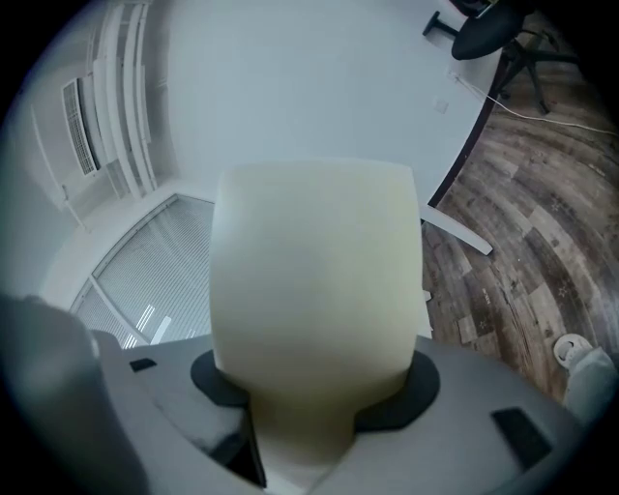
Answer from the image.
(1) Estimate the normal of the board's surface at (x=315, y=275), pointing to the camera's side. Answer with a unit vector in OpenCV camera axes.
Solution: (-0.02, -0.02, -1.00)
